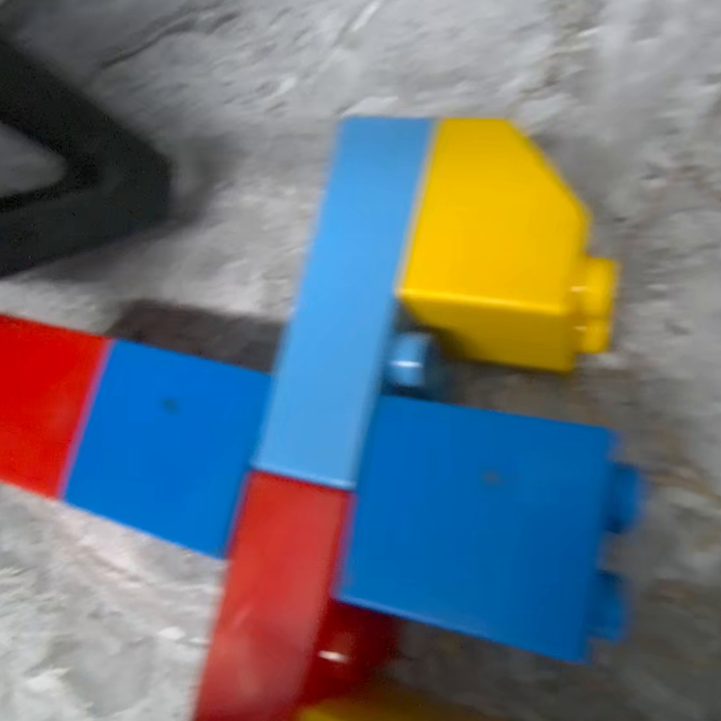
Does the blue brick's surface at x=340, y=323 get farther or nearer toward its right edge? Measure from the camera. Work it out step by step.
Normal (right, down, forward): [-0.37, -0.33, -0.87]
Result: Nearer.
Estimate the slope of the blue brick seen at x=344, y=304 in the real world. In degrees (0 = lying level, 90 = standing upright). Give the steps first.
Ends: lower x=302, y=480; upper x=392, y=104
Axis, upper to lower (right, down, forward): [-0.24, 0.94, -0.26]
Up: [-0.37, -0.32, -0.87]
Result: 1°.
